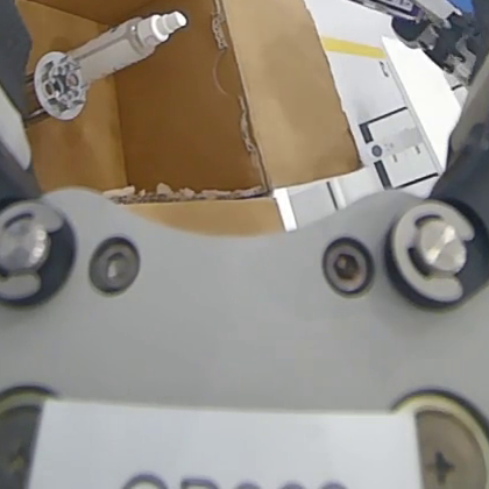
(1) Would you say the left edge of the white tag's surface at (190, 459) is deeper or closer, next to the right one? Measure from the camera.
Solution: deeper
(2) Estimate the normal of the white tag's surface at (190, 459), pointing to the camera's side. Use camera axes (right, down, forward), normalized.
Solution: (-0.08, -0.32, -0.94)
